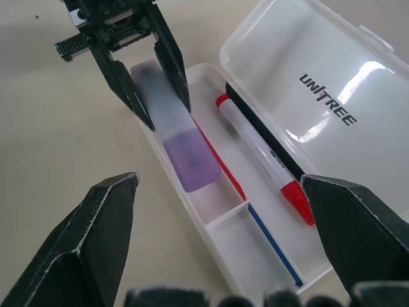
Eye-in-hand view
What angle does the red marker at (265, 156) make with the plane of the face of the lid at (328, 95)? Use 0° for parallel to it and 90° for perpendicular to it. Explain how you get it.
Ends: upper (220, 96); lower (315, 223)
Axis, lower to upper (right, down, forward): [-0.46, -0.76, 0.46]
Other normal: [-0.61, -0.04, -0.79]
Result: 3°
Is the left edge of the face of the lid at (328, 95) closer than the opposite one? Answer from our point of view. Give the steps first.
Normal (right, down, forward): [-0.61, -0.04, -0.79]
Result: nope
